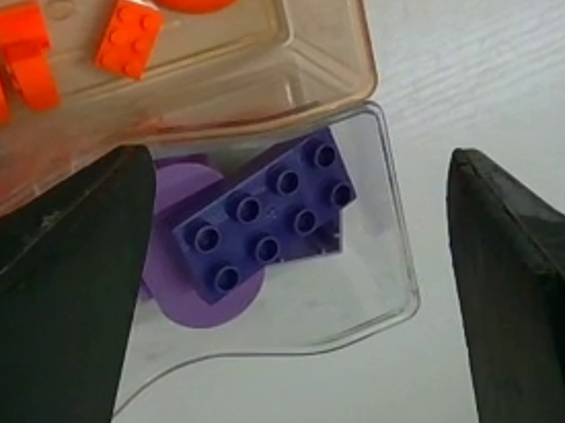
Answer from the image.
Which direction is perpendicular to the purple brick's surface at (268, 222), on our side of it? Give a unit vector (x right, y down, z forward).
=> x=0.49, y=0.31, z=-0.82
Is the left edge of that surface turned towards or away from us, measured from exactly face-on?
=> Towards.
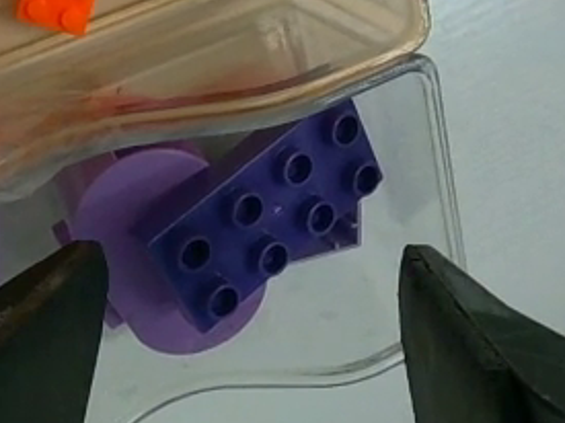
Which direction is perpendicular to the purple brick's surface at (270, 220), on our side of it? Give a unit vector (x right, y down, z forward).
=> x=0.54, y=0.34, z=-0.77
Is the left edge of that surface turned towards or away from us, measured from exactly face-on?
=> Towards.
